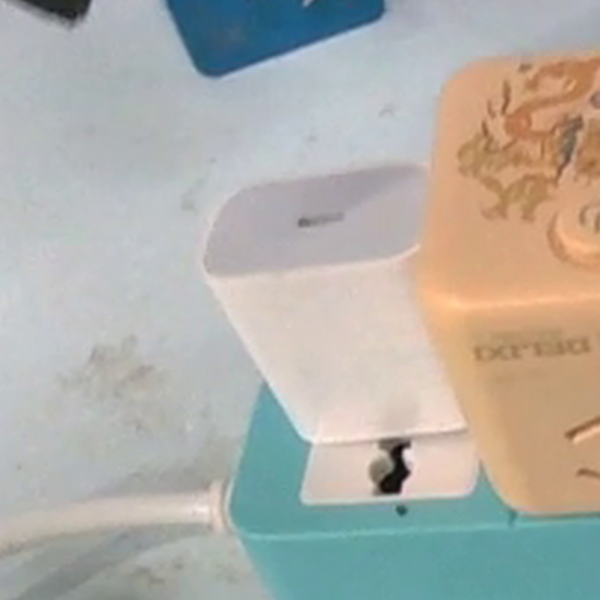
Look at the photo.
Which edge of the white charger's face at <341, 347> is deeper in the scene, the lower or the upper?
lower

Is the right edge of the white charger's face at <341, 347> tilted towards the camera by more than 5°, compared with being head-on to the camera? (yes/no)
yes

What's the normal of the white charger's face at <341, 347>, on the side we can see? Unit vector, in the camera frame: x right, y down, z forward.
x=-0.20, y=0.67, z=-0.72

